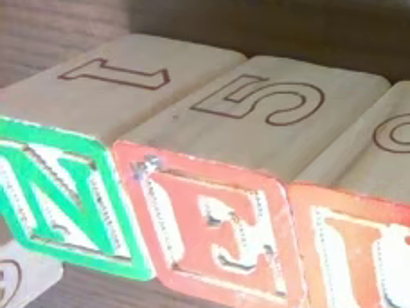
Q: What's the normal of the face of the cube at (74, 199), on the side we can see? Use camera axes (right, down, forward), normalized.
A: (-0.65, 0.50, -0.57)
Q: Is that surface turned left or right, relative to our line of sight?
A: Left
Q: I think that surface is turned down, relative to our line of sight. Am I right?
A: Yes
